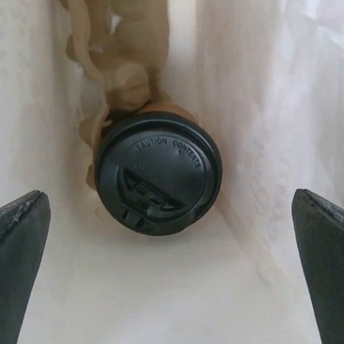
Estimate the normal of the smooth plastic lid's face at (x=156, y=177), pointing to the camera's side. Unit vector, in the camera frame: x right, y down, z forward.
(0.05, 0.27, -0.96)
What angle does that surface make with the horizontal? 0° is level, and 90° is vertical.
7°
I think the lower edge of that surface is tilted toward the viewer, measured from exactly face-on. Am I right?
no
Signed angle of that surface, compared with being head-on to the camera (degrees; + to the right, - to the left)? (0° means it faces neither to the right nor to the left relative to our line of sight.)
1
